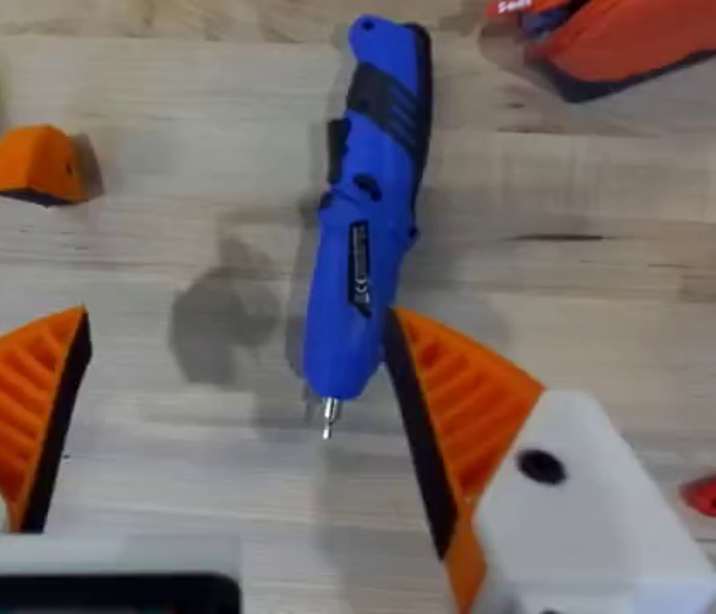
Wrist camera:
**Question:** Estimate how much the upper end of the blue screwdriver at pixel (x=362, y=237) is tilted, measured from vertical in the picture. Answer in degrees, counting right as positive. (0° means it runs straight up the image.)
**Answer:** 11

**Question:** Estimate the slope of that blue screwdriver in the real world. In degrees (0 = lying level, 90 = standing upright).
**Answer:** 3°.

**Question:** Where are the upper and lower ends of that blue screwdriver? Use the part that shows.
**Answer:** (x=405, y=19) and (x=323, y=437)

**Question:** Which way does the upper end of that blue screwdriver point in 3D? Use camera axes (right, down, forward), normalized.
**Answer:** x=0.19, y=-0.98, z=-0.03

